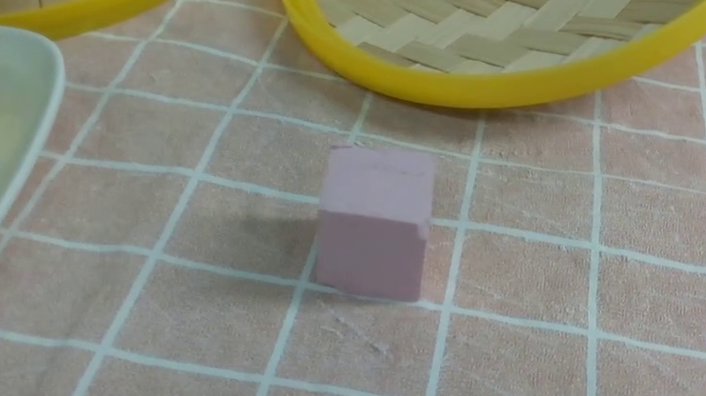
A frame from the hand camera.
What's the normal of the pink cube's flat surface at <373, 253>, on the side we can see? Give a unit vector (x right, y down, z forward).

[-0.20, 0.64, -0.75]

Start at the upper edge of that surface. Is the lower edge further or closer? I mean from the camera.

Further.

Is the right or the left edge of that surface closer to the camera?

Right.

